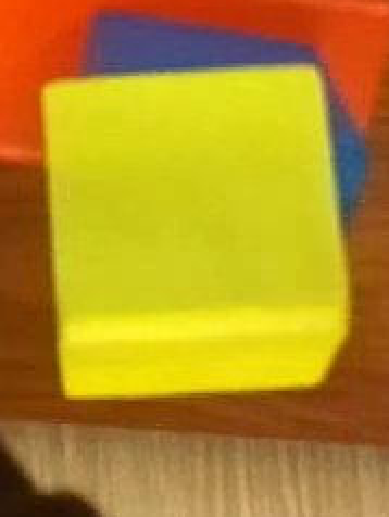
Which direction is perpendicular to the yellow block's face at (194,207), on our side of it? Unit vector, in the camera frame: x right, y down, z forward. x=0.05, y=-0.35, z=-0.94
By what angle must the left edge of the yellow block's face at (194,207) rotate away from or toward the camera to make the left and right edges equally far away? Turn it away from the camera by 3 deg.
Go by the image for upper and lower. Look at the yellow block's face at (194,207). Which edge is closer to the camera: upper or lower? The lower edge.
